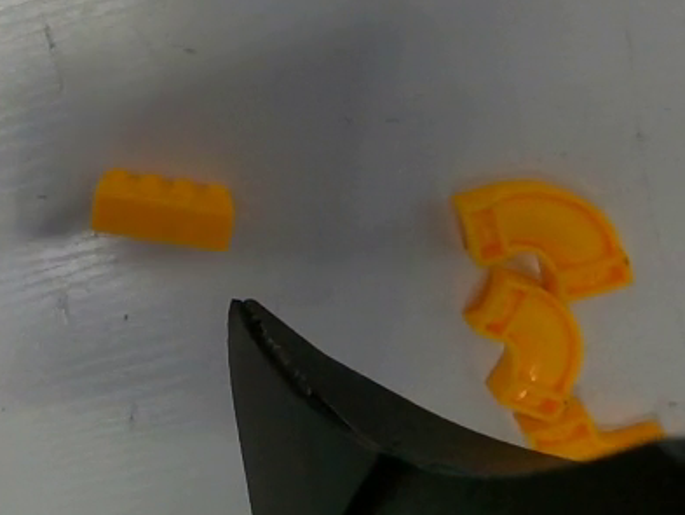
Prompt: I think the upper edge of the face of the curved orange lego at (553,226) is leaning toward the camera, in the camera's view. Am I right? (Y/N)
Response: Y

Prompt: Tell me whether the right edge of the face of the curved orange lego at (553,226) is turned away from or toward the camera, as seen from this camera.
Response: Away

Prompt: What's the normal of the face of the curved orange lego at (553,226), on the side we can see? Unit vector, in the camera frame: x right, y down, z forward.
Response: [0.22, 0.37, -0.90]

